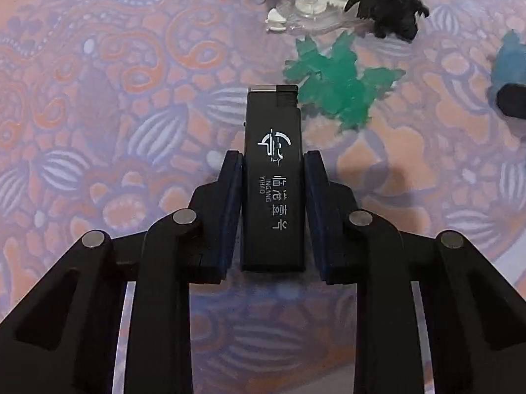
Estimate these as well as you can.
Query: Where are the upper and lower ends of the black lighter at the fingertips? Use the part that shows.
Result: (274, 85) and (273, 272)
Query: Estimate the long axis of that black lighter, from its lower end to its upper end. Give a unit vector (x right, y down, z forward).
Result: [0.02, -0.98, 0.20]
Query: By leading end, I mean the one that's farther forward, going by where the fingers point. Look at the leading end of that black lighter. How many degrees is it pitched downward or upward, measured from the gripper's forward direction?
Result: Upward by 42°.
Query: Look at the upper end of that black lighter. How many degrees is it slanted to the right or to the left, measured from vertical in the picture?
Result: 0°.
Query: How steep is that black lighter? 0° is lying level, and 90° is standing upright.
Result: 3°.
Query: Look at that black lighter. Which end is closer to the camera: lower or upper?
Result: The lower end.
